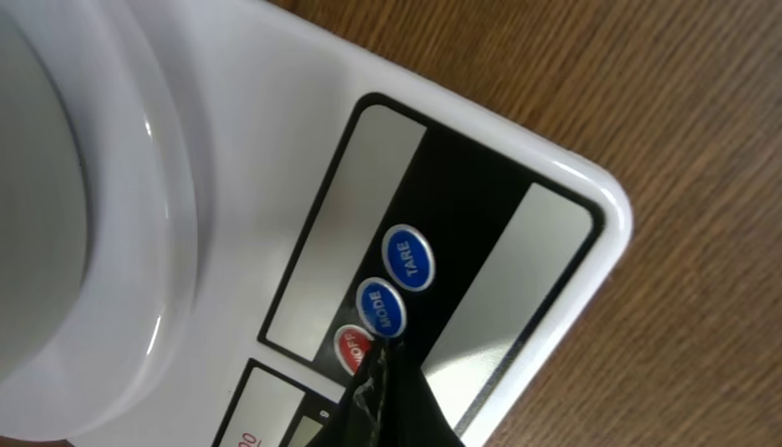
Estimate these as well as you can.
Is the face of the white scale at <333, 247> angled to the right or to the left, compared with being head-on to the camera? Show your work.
Normal (right, down, forward): (-0.23, 0.22, -0.95)
Result: to the left
